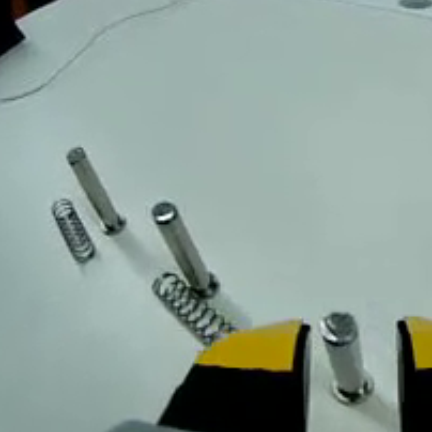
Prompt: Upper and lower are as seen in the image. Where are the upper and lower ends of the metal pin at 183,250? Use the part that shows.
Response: 159,203 and 209,296

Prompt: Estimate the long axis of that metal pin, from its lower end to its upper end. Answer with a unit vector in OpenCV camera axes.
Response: x=-0.27, y=-0.67, z=-0.69

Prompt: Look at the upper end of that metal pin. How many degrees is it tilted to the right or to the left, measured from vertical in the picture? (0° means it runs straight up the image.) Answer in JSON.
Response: {"direction": "left", "degrees": 28}

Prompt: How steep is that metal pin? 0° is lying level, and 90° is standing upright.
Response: 89 degrees

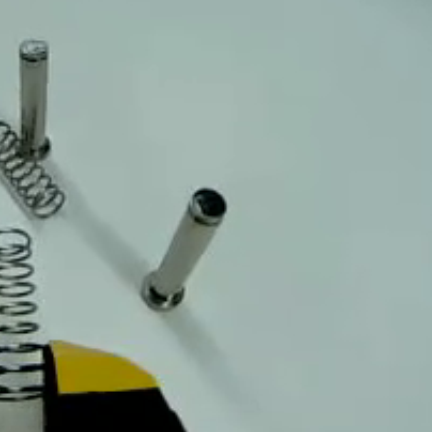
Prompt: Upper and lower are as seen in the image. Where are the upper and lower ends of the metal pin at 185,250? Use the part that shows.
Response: 215,190 and 153,308

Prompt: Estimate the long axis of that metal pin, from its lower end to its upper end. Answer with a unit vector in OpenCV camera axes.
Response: x=0.31, y=-0.58, z=-0.75

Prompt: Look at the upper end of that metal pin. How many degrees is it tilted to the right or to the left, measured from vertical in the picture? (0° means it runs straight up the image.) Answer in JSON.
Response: {"direction": "right", "degrees": 28}

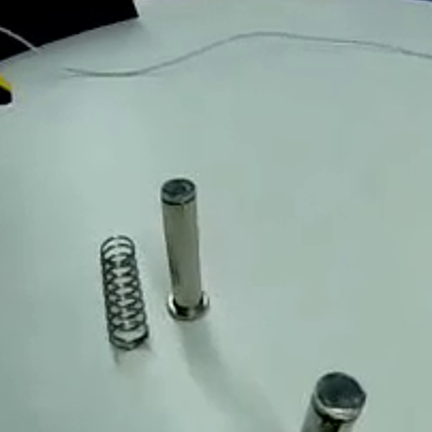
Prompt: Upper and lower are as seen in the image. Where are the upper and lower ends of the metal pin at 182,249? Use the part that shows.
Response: 177,178 and 190,320

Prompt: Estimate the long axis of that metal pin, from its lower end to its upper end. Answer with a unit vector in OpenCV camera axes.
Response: x=-0.01, y=-0.78, z=-0.63

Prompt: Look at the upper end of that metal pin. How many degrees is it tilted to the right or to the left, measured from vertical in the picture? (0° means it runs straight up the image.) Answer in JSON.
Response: {"direction": "left", "degrees": 5}

